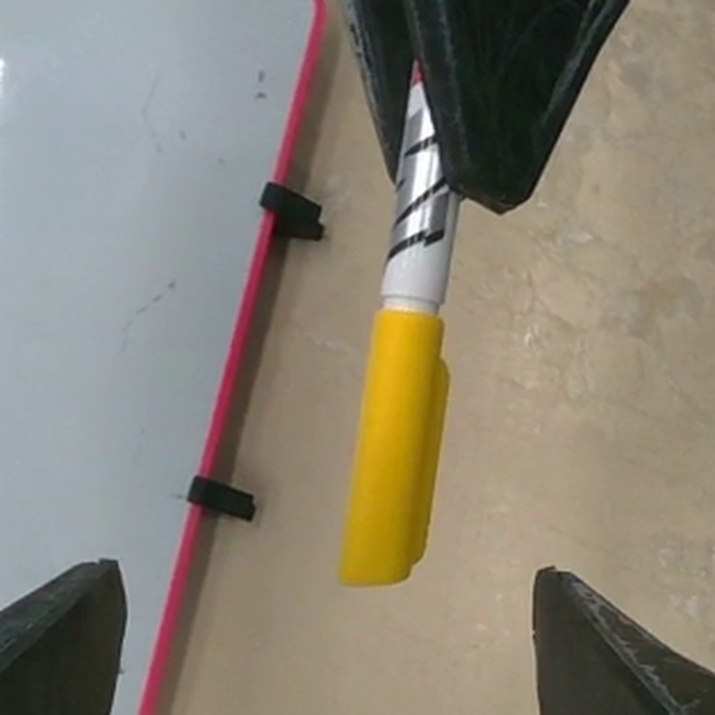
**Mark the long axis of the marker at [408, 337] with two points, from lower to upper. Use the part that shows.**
[385, 588] and [433, 75]

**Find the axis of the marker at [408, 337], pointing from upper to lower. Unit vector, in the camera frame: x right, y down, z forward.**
[-0.09, 0.99, -0.07]

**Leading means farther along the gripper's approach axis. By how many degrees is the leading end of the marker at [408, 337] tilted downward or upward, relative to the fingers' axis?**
42 degrees upward

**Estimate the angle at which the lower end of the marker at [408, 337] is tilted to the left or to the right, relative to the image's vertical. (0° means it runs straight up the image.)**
5 degrees to the left

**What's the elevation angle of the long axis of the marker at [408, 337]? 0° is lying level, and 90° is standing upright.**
12 degrees

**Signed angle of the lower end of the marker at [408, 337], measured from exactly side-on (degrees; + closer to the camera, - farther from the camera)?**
6

